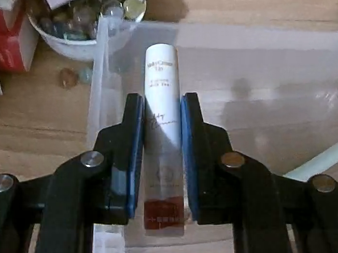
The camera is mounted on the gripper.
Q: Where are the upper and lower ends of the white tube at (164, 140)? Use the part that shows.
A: (163, 44) and (165, 235)
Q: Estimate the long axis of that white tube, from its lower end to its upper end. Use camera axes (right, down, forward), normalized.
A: (-0.02, -0.95, 0.31)
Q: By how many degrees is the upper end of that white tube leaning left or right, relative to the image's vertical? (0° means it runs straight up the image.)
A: Left by 1 deg
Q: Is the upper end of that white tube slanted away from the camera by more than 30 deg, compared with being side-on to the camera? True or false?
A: False
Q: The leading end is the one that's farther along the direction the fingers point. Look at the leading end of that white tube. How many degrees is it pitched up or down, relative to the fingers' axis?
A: Up by 38 deg
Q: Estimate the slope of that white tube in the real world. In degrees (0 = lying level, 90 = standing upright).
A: 13 deg
